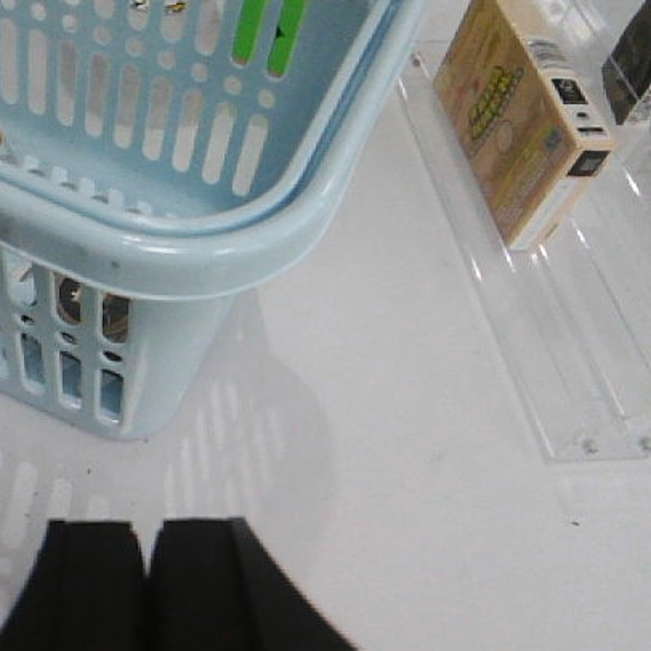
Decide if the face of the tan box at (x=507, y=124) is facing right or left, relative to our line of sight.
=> Left.
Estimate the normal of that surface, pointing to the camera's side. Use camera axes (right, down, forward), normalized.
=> x=-0.93, y=0.01, z=-0.37
